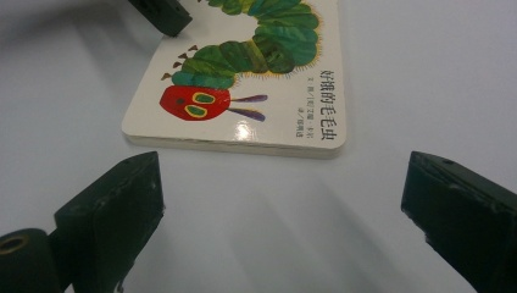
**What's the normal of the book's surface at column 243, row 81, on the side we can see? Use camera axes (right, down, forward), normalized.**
(-0.06, -0.54, -0.84)

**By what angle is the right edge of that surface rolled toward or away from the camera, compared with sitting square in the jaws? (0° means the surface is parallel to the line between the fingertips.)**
Toward by 4°

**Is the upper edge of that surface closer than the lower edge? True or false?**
False

